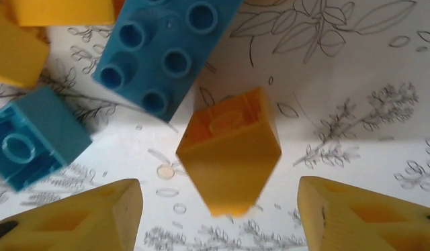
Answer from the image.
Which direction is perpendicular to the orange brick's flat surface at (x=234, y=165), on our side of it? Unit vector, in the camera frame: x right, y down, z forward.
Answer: (-0.11, 0.46, -0.88)
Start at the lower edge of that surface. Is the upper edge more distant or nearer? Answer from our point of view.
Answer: nearer
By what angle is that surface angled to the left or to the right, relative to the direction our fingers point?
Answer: 6° left
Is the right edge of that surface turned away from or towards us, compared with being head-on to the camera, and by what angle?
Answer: 4° towards
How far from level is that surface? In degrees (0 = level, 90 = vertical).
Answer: 0°
